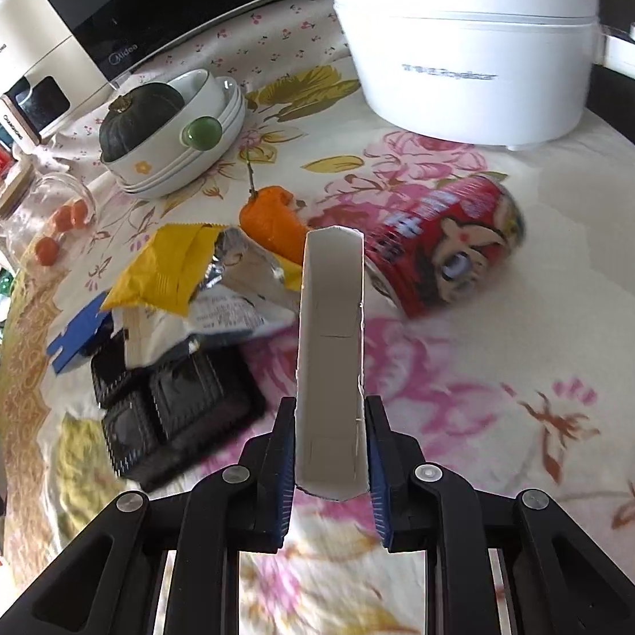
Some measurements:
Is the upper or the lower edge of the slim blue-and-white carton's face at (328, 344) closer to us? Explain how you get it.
Normal (right, down, forward): x=0.05, y=-0.40, z=-0.91
Result: lower
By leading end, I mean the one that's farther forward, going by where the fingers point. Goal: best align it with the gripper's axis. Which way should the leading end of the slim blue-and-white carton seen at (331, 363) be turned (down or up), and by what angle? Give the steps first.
Ends: upper (335, 226); lower (327, 500)
Axis, lower to upper (right, down, forward): x=0.04, y=-0.91, z=0.41
Fingers: x=0.04, y=-0.26, z=0.97
Result: turn it 51° down
